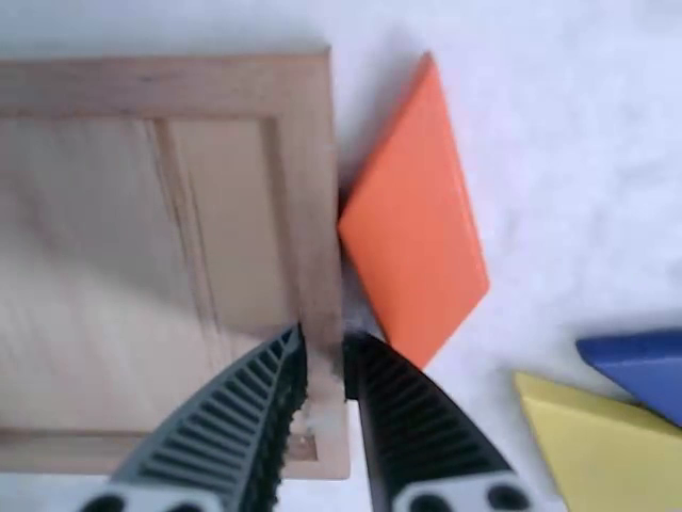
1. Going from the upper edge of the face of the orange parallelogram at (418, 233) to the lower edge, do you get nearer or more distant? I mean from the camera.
more distant
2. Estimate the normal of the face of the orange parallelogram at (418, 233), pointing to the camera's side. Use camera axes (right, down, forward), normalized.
x=0.03, y=0.59, z=-0.81
